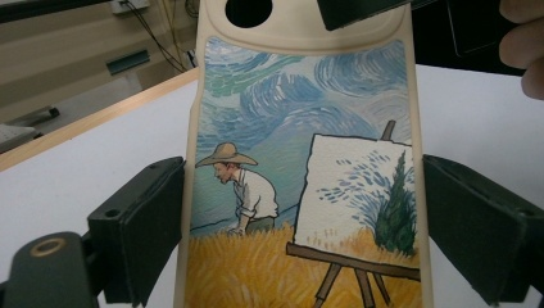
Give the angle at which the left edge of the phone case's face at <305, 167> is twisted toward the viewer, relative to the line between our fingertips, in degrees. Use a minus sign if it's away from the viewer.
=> -2
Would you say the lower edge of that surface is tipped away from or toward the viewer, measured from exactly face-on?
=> Toward the viewer
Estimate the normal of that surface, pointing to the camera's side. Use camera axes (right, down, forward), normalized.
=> [-0.03, -0.19, -0.98]
